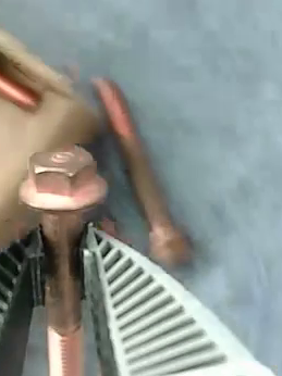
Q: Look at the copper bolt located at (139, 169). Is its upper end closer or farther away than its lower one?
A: farther away
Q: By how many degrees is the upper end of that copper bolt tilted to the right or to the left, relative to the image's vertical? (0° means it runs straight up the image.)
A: 20° left
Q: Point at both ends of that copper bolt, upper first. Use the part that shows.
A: (104, 74) and (175, 265)
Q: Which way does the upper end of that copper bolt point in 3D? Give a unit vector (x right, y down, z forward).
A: (-0.34, -0.93, 0.17)
